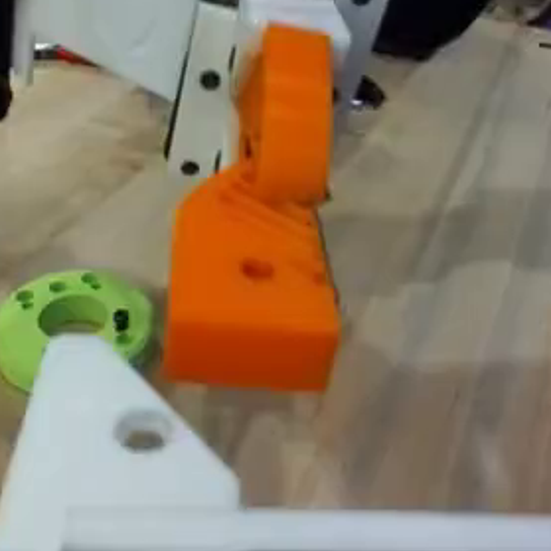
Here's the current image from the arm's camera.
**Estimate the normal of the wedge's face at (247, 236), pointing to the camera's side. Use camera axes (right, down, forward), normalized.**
x=0.18, y=-0.80, z=-0.58

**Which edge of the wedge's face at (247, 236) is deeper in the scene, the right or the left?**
right

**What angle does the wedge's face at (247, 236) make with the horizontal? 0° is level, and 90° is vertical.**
6°

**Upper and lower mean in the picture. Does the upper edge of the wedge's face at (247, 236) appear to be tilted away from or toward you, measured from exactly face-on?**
away

